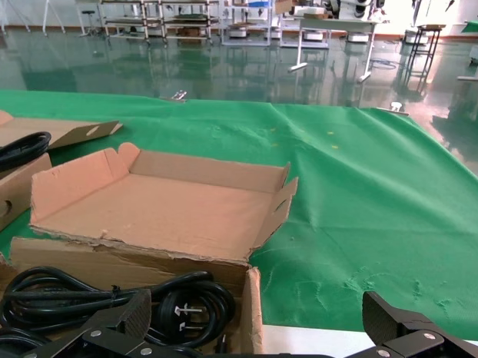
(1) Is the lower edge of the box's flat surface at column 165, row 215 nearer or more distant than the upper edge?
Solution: nearer
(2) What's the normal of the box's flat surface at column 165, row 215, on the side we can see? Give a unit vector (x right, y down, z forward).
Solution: [0.04, -0.93, -0.36]
